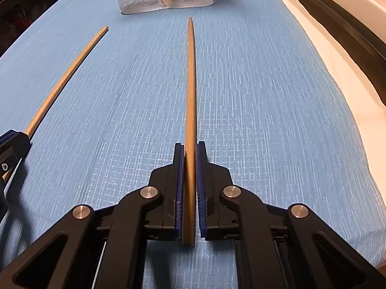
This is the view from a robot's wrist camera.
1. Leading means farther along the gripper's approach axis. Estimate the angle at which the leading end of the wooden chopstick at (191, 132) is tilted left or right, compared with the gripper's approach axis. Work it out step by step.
Ends: upper (192, 17); lower (189, 246)
Axis, lower to upper (right, down, forward): (0.00, -0.84, 0.54)
Fingers: (-0.02, -0.46, 0.89)
Result: right by 1°
